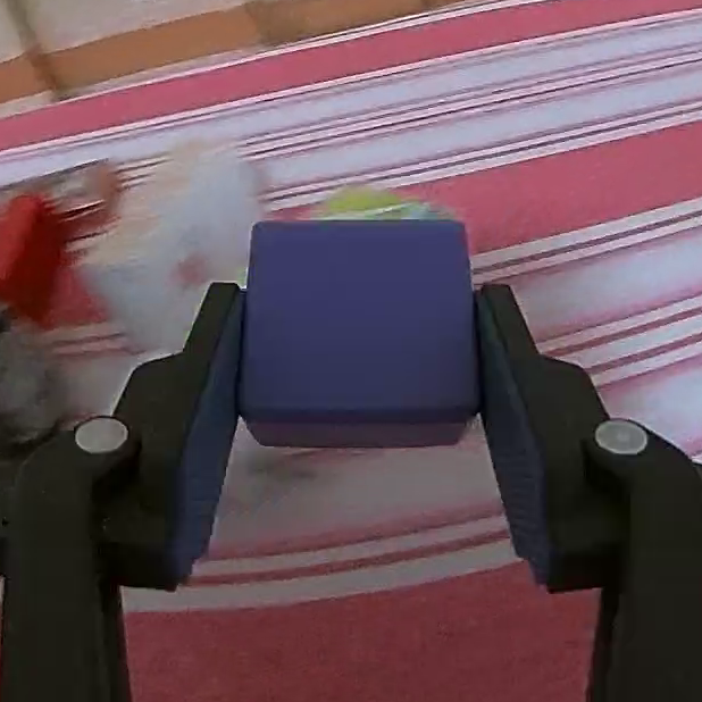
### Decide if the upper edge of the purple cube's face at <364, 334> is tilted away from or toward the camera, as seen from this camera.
away from the camera

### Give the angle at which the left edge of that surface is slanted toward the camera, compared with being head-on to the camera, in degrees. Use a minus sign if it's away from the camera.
0

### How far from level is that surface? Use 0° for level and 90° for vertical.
24°

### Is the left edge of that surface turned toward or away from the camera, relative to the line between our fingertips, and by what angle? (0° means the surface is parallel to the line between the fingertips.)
1° away from the camera

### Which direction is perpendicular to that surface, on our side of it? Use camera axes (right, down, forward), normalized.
(-0.01, -0.34, -0.94)

